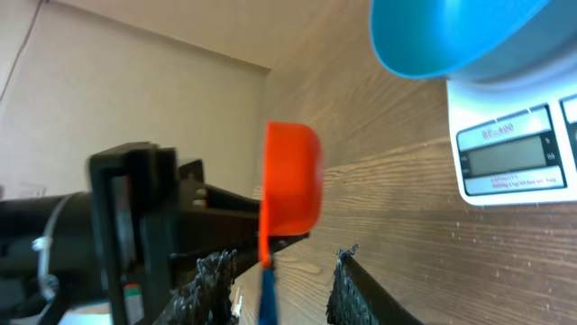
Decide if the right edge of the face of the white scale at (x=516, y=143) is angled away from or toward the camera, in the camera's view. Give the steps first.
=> Normal (right, down, forward): x=-0.92, y=-0.03, z=-0.39
Result: Toward
